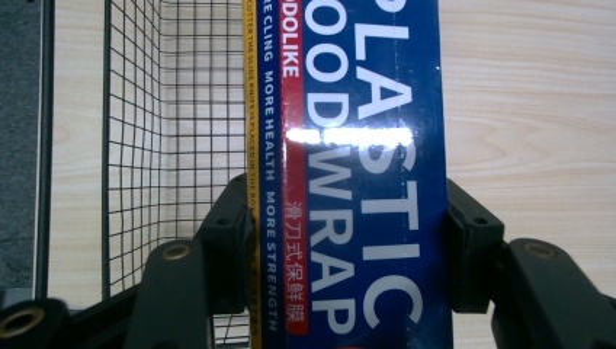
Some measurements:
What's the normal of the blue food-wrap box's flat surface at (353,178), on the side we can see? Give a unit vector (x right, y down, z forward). (0.14, -0.08, -0.99)
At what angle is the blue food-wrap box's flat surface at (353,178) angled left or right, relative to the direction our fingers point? 9 degrees right
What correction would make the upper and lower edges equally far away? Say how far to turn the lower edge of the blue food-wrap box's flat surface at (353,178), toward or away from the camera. turn it 4 degrees away from the camera
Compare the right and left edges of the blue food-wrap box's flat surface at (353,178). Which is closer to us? left
